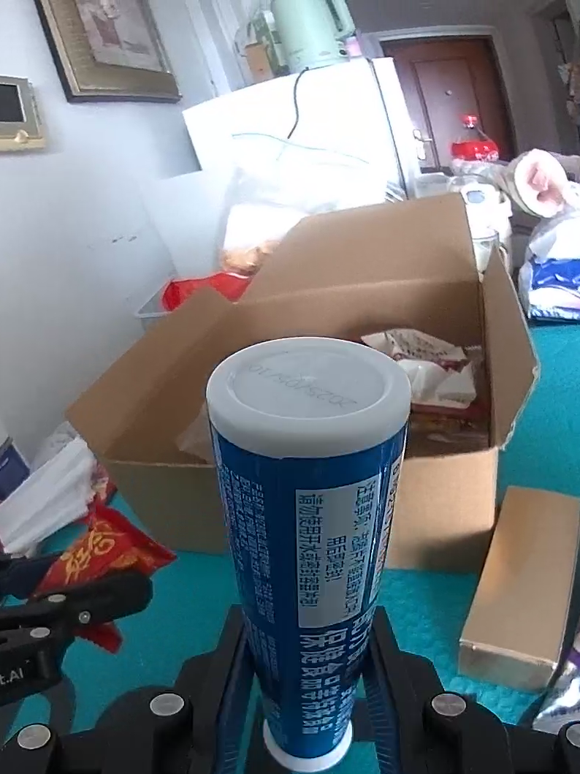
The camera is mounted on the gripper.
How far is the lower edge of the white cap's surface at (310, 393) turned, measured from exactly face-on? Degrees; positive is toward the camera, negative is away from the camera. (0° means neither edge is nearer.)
59

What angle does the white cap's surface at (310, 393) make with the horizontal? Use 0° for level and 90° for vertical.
14°

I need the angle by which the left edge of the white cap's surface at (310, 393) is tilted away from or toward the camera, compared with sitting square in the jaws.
1° away

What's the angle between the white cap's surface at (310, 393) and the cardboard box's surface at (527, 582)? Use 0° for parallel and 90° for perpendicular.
13°

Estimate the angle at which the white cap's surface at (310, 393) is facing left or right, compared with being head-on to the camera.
2° left

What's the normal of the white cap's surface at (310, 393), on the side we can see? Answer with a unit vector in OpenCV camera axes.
[-0.04, -0.86, -0.51]

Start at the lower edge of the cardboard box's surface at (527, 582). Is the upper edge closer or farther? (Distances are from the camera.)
Farther

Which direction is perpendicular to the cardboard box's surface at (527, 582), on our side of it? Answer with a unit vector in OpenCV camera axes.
[-0.27, -0.85, -0.46]

